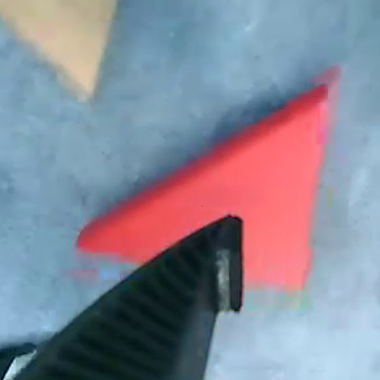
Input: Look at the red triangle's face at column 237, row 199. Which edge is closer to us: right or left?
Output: right
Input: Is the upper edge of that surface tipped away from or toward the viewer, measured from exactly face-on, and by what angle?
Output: toward by 46°
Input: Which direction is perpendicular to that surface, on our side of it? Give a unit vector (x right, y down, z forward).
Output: (-0.20, 0.70, -0.68)
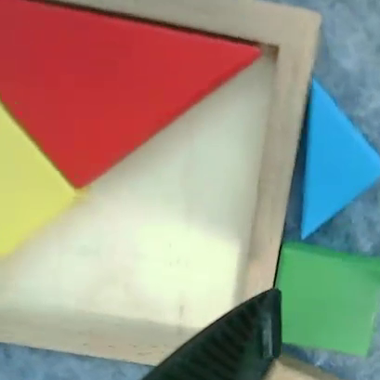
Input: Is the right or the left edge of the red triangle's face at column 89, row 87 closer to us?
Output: right
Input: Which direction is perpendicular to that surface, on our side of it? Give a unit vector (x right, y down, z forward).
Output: (-0.27, 0.23, -0.94)
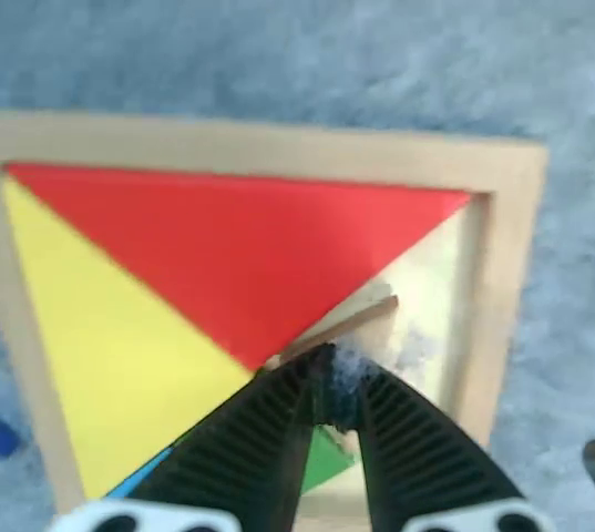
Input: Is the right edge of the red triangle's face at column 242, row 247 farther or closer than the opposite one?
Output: closer
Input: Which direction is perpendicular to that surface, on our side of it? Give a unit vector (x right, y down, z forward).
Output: (-0.13, 0.44, -0.89)
